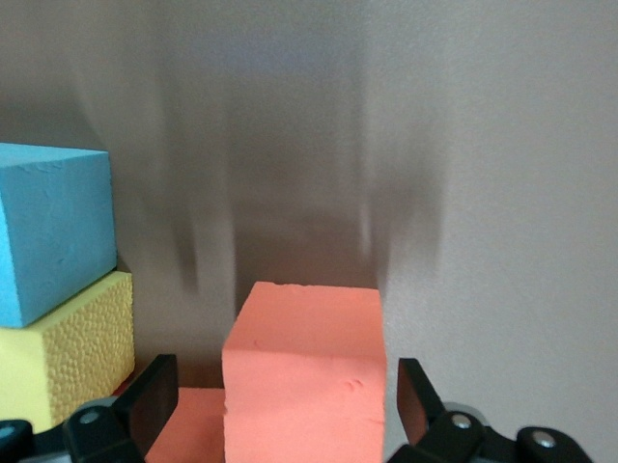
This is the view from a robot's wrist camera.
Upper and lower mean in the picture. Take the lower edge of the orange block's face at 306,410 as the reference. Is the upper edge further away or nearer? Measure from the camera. Nearer
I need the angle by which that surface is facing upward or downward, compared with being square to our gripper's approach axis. Down by 11 deg
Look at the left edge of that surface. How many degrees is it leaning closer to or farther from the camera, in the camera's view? Farther by 6 deg
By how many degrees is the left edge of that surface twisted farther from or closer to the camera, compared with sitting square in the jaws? Farther by 4 deg
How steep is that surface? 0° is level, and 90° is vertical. 1 deg
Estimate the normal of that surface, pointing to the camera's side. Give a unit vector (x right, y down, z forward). x=-0.07, y=0.27, z=-0.96
